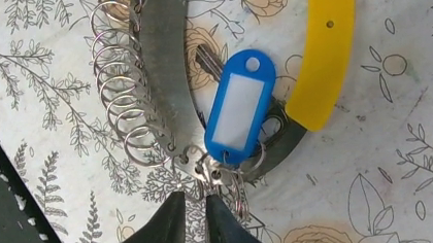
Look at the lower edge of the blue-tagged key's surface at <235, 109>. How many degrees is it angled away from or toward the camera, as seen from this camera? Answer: 0°
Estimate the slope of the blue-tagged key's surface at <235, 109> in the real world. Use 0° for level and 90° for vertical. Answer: 4°
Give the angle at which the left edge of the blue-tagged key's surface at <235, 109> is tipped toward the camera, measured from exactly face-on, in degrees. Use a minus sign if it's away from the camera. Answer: -9
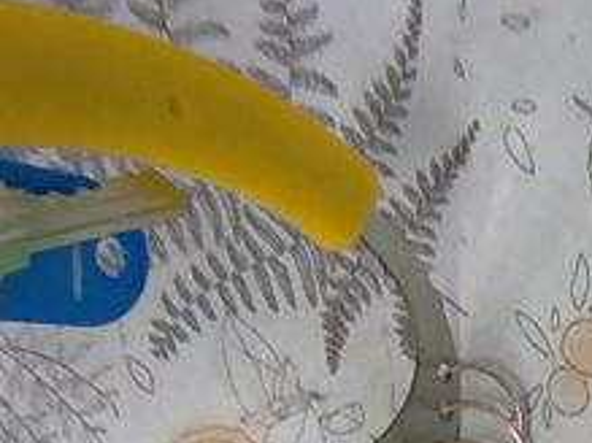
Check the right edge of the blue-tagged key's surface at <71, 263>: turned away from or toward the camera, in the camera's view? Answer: Away from the camera
